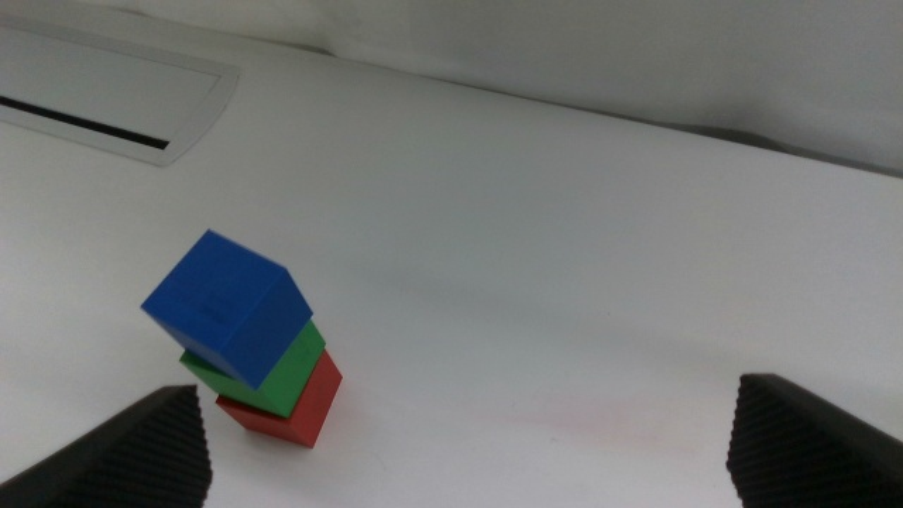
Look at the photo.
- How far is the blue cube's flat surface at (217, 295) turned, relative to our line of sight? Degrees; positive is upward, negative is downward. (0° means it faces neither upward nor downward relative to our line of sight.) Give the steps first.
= Normal (right, down, forward): [-0.05, -0.52, -0.85]
Result: 30
